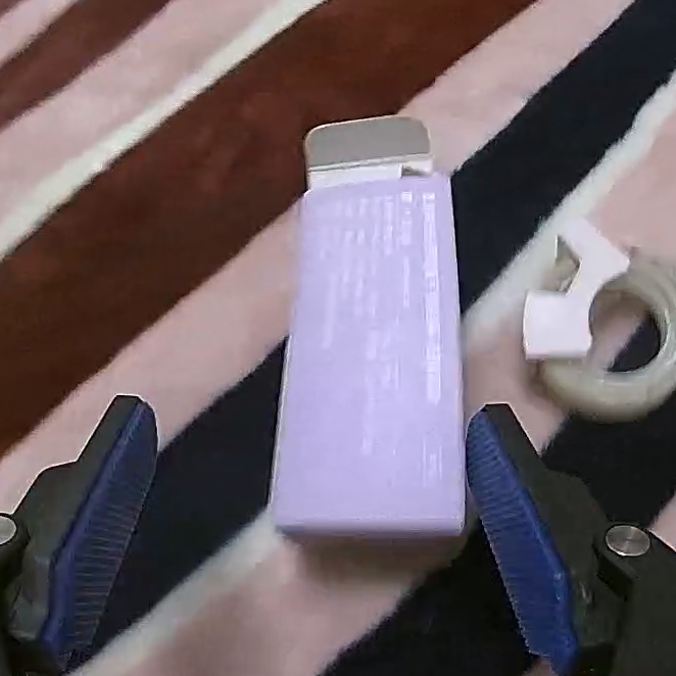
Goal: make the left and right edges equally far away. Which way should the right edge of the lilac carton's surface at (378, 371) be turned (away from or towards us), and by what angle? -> turn it away from us by 9 deg
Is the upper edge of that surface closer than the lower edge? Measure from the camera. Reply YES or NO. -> NO
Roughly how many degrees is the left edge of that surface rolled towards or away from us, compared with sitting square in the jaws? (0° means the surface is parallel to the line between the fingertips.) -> away by 15 deg
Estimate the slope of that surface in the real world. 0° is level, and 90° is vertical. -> 1 deg
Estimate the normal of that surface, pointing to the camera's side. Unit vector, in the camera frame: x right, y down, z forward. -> (-0.20, -0.46, -0.87)
